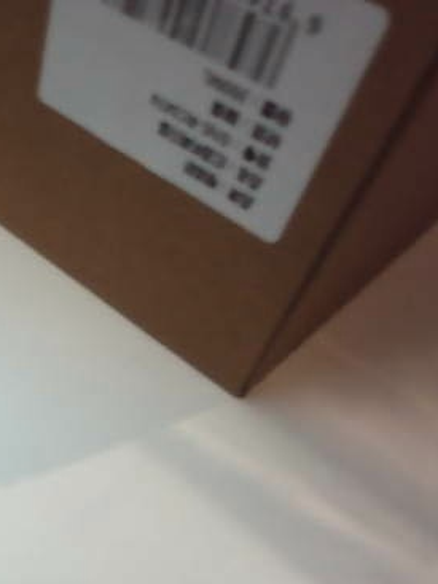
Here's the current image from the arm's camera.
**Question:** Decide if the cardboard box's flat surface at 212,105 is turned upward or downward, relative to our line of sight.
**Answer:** down

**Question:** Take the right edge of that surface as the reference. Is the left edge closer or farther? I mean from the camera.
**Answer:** farther

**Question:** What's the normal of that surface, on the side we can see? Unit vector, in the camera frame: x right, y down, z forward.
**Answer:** (-0.53, 0.42, -0.74)

